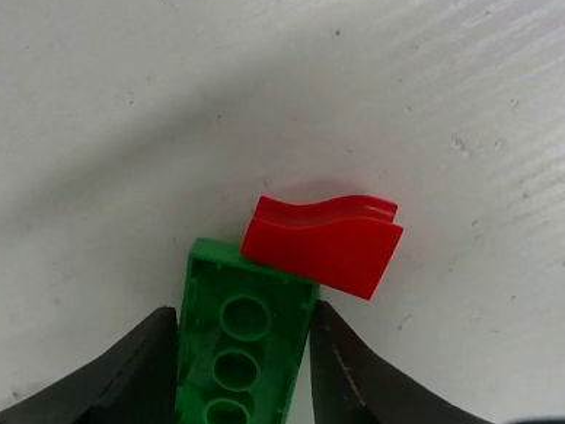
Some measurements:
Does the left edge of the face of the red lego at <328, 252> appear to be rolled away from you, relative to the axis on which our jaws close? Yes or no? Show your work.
Normal (right, down, forward): x=-0.14, y=0.40, z=-0.91
Line between the fingertips: x=1.00, y=-0.01, z=0.02
Result: Yes
